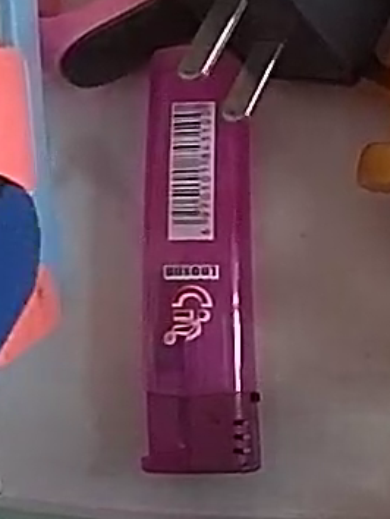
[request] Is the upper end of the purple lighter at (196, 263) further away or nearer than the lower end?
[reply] further away
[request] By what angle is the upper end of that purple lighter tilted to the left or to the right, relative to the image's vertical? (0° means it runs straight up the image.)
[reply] 2° left
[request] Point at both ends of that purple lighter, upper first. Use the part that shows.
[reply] (193, 49) and (208, 475)
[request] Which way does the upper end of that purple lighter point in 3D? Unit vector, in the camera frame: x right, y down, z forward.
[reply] [-0.02, -0.99, 0.17]
